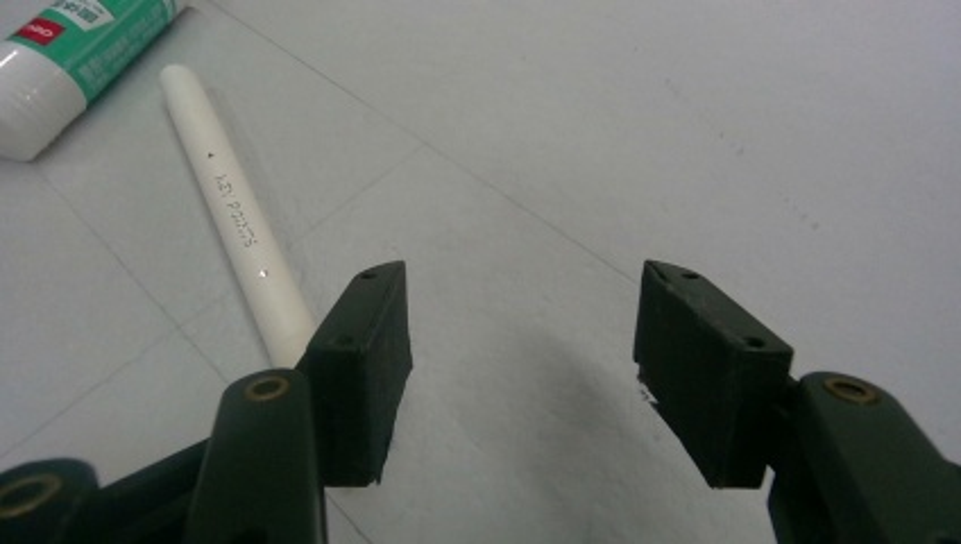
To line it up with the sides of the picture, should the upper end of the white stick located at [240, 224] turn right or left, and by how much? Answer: turn it 24° right
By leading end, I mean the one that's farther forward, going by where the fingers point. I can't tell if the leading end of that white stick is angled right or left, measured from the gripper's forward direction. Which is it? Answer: left
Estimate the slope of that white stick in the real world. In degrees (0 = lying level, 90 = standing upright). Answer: 0°
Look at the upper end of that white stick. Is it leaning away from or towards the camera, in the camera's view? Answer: away from the camera
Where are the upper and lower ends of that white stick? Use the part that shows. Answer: [170, 64] and [302, 362]
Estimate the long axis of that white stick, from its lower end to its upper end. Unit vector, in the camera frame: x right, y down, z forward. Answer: [-0.52, -0.74, 0.43]
